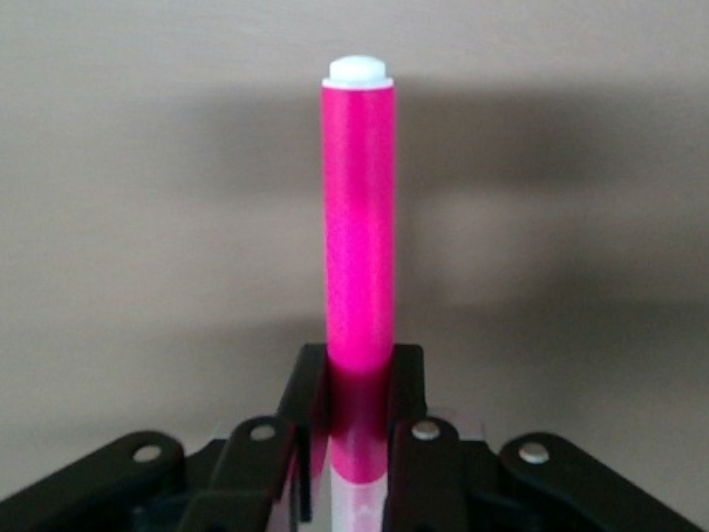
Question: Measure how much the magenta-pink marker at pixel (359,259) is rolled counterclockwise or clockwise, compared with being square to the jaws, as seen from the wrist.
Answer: 2 degrees CW

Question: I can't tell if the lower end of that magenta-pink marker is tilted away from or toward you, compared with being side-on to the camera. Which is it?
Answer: Away

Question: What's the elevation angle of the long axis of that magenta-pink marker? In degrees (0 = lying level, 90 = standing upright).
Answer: 2 degrees

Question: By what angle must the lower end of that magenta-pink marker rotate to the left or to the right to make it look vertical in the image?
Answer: 0 degrees

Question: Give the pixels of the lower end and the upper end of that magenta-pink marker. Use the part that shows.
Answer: (358,484) and (360,57)

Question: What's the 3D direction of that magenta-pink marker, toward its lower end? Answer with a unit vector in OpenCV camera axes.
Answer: (0.00, 0.91, 0.41)

